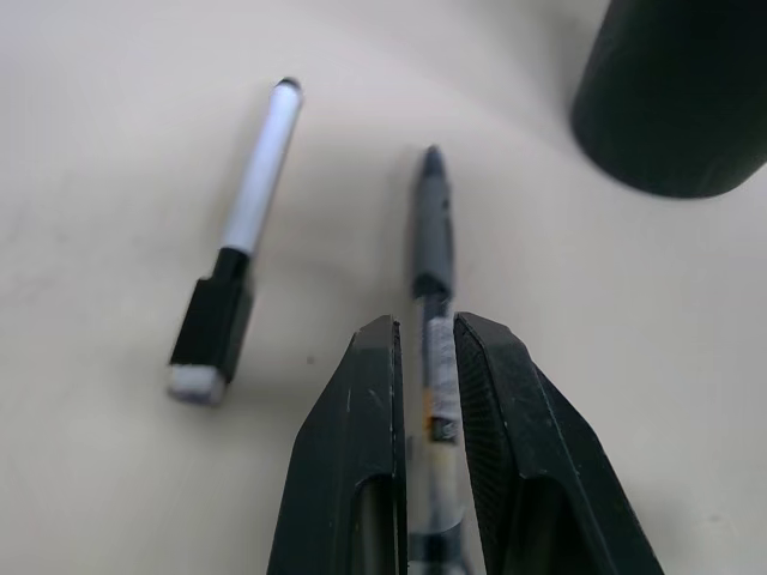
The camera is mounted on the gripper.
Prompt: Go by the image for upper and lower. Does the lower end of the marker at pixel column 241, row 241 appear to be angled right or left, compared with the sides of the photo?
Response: left

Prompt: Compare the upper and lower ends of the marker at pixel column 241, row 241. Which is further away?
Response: the upper end

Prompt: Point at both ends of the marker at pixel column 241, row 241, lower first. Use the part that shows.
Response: column 189, row 402 and column 293, row 79

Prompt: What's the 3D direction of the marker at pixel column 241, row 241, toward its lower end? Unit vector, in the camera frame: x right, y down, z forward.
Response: [-0.10, 0.84, -0.53]

